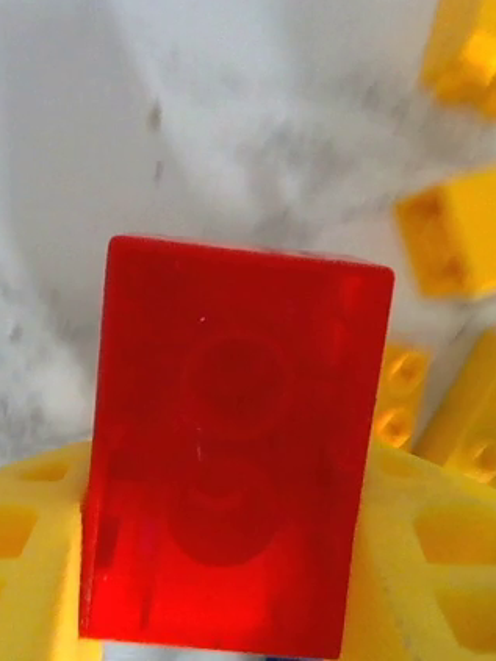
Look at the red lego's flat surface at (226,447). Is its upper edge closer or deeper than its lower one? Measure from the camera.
Closer.
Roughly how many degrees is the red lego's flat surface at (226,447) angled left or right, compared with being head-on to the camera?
Right by 3°.
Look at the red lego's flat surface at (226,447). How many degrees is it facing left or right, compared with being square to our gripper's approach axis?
Right by 2°.
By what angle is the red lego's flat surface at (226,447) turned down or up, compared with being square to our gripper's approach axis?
Up by 25°.
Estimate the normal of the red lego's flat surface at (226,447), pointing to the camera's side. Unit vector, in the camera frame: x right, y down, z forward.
(0.08, 0.16, -0.98)
